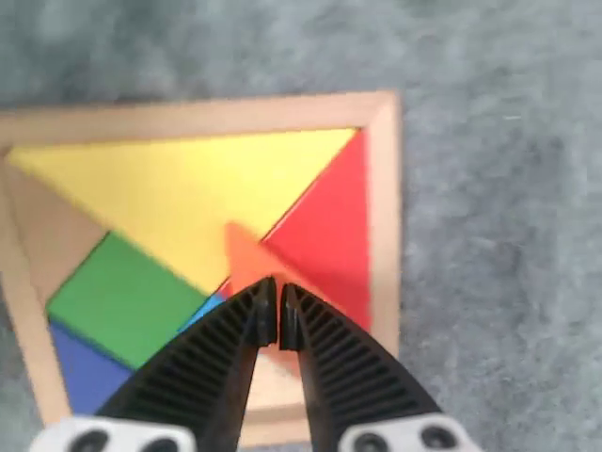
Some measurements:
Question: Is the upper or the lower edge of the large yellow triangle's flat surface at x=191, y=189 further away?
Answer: The lower edge.

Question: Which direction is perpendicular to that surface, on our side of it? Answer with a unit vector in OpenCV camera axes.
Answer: [0.11, 0.24, -0.97]

